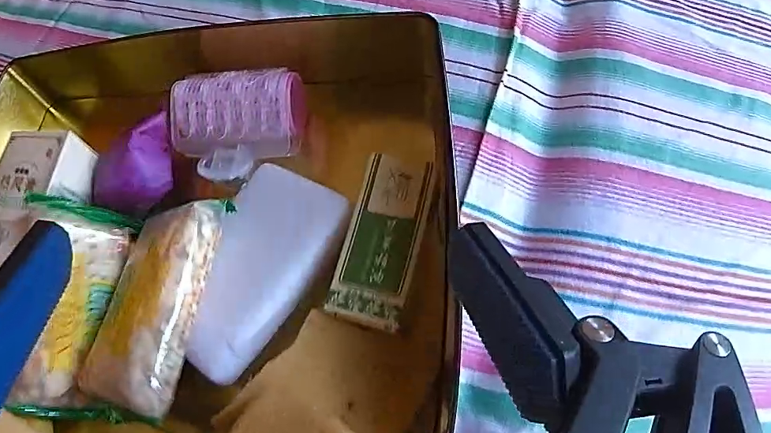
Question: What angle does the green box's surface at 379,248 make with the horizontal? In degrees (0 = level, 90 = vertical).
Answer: 2°.

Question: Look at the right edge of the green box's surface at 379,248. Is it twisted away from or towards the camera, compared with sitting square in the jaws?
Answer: Towards.

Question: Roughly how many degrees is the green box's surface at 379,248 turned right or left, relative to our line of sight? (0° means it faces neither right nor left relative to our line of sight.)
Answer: 6° left.

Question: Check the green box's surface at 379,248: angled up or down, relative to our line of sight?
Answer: Up.

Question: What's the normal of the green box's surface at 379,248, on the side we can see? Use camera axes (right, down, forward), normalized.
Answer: x=-0.10, y=-0.30, z=-0.95

